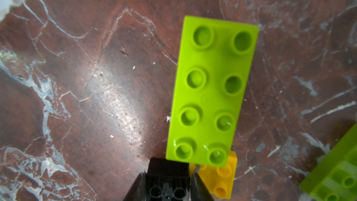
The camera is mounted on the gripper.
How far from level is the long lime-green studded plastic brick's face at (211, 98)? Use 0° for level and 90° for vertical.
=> 2°
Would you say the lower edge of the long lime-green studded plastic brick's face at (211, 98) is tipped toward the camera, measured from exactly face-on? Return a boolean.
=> False
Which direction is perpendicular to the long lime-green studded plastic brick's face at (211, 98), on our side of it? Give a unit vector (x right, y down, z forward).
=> (0.02, 0.21, -0.98)
